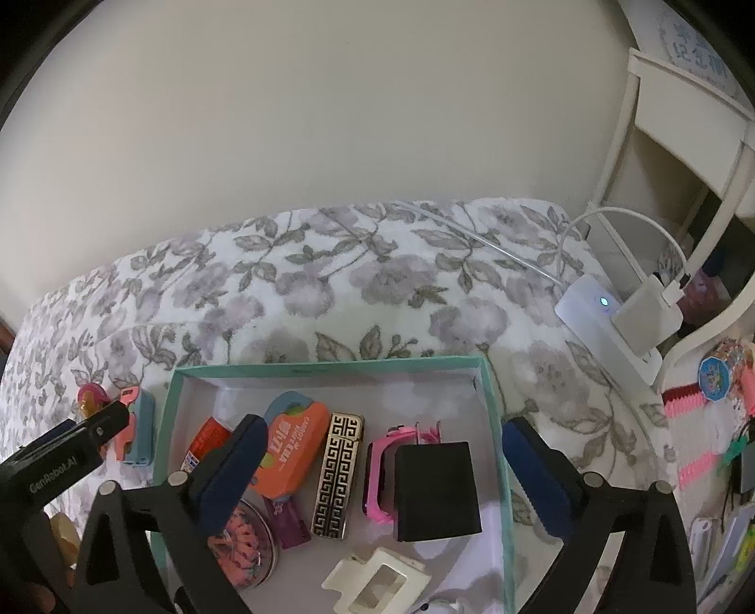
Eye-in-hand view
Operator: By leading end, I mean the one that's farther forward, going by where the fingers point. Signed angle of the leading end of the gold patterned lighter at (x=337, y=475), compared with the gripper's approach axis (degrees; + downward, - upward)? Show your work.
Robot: Ends: upper (x=349, y=413); lower (x=325, y=537)
Axis, lower to upper (right, down, forward): (0.16, -0.80, 0.58)
Fingers: (0.02, -0.17, 0.99)
Result: -44
